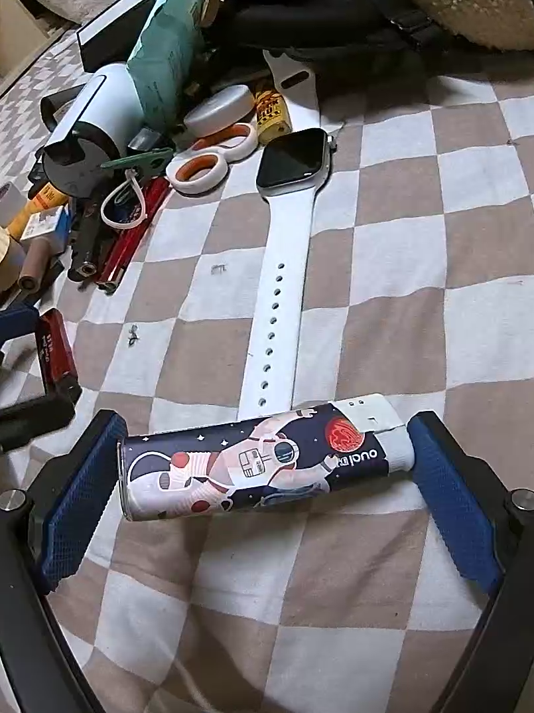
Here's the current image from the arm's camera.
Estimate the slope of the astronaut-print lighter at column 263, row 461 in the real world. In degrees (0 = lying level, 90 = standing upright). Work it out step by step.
Ends: left column 118, row 484; right column 407, row 425
Axis, right to left (right, down, forward): [-0.97, 0.18, -0.14]
Up: [-0.40, -0.41, -0.82]
Result: 26 deg
